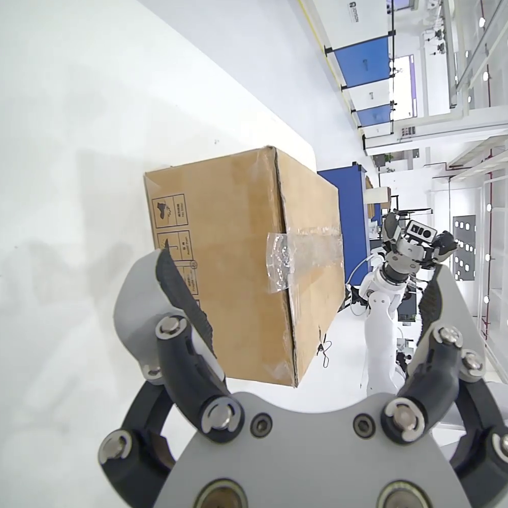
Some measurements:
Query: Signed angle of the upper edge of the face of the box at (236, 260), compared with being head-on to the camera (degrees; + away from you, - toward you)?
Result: -11
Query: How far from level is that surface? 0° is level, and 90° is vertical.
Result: 89°
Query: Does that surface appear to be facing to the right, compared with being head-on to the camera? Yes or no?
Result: no
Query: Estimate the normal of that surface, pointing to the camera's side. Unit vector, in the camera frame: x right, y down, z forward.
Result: x=-0.48, y=0.14, z=-0.87
